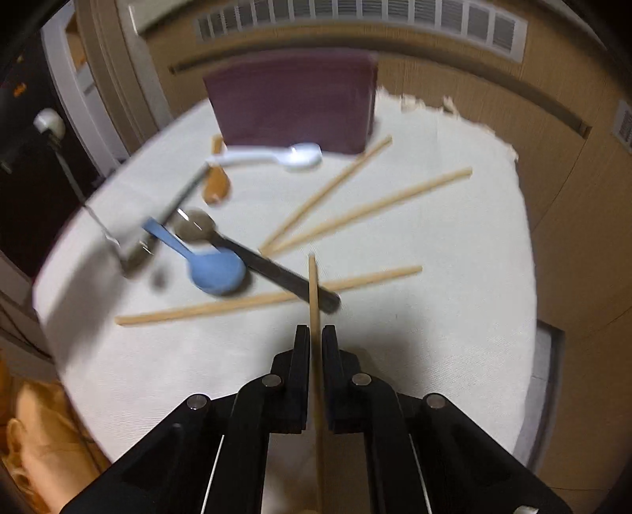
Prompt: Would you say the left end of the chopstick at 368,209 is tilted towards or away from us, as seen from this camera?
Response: towards

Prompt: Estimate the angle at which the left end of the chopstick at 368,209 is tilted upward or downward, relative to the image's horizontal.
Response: 23° down

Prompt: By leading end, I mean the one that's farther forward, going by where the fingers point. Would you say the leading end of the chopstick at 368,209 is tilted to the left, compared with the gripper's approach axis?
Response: no

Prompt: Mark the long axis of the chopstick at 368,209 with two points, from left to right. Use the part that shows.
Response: 266,255 and 472,169

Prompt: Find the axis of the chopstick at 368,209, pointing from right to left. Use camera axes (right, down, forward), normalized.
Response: (-0.89, 0.42, -0.20)

